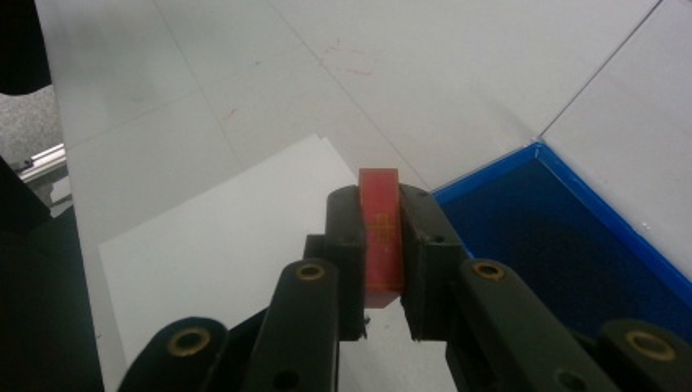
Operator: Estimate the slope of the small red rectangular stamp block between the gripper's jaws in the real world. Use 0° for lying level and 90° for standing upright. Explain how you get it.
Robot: Ends: upper x=378, y=168; lower x=387, y=307
Axis, lower to upper (right, down, forward): x=-0.01, y=-0.89, z=0.46
Up: x=-0.09, y=-0.51, z=-0.86
Result: 3°.
